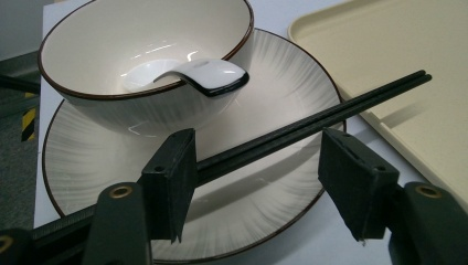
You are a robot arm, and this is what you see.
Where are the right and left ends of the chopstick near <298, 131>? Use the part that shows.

<429, 73> and <194, 176>

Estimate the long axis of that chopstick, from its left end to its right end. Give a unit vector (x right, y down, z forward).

(0.88, -0.35, 0.31)

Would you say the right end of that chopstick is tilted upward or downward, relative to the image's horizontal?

Up

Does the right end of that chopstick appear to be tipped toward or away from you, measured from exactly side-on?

Away

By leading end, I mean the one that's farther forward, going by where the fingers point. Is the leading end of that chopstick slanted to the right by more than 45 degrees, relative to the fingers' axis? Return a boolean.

True

